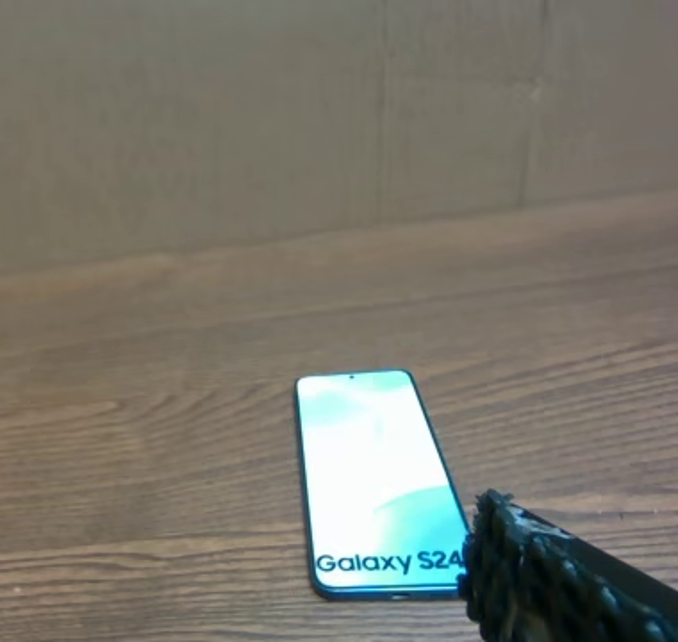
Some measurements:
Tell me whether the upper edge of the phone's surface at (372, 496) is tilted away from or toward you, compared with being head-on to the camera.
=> away
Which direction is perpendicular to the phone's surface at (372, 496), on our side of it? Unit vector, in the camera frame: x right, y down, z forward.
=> [-0.03, -0.85, -0.53]
